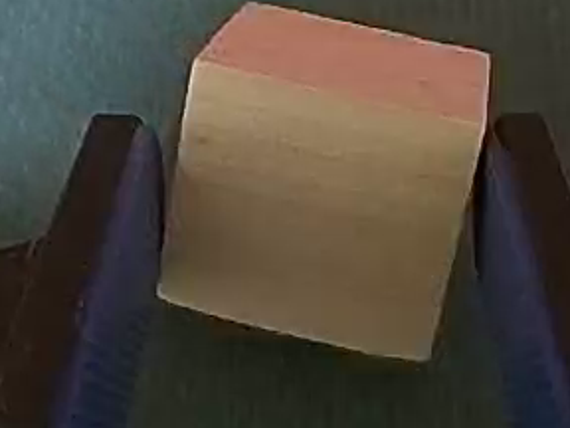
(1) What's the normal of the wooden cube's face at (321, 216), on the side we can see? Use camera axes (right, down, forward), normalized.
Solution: [-0.20, 0.51, -0.83]
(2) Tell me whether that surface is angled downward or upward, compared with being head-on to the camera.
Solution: down
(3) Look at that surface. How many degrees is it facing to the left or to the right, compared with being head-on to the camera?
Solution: left by 12°
